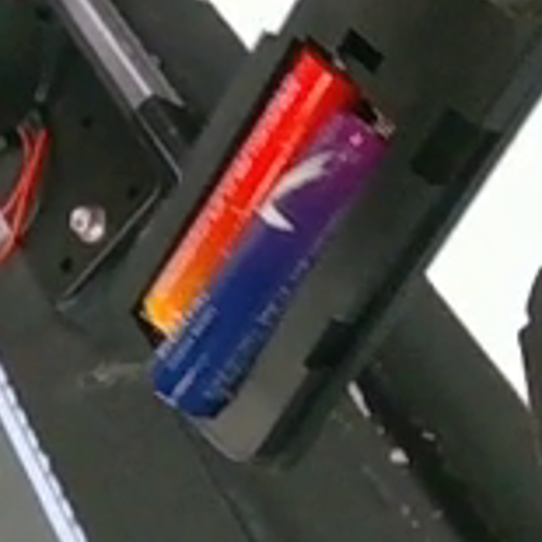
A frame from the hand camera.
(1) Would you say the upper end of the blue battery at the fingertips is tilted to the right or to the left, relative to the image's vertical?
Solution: right
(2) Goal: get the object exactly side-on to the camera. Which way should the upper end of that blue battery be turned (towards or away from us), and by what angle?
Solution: turn it away from us by 18 degrees
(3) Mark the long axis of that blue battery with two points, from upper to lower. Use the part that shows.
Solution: (365, 119) and (174, 406)
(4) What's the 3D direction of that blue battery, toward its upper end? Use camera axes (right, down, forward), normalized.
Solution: x=0.53, y=-0.79, z=-0.31
